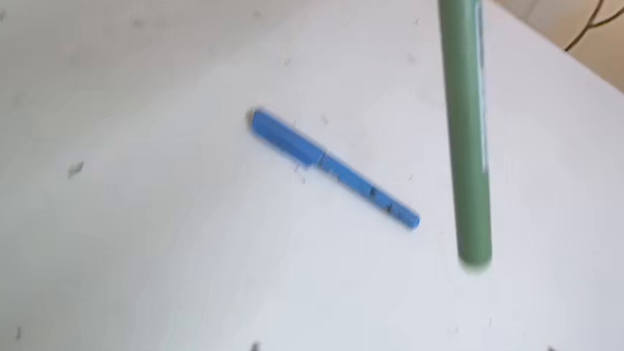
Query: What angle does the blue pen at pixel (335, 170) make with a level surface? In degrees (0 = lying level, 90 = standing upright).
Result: 1 degree
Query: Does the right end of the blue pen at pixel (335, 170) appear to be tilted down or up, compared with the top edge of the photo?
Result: down
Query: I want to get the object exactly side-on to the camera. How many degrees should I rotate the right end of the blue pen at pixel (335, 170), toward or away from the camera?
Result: turn it away from the camera by 3 degrees
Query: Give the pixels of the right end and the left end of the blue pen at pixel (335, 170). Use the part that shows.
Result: (419, 223) and (249, 116)
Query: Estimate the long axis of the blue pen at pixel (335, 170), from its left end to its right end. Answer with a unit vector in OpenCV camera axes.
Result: (0.85, 0.51, -0.08)
